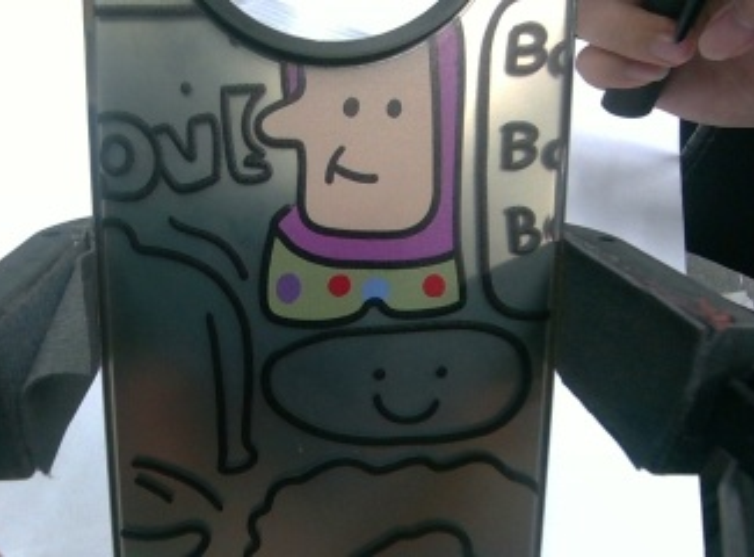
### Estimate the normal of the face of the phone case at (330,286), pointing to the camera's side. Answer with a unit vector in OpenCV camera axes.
[0.22, 0.15, -0.96]

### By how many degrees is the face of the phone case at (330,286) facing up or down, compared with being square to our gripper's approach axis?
9 degrees up.

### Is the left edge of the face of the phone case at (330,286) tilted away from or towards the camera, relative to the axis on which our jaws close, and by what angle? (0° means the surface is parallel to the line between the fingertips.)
4 degrees towards.

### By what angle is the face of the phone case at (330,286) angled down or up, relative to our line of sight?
9 degrees down.

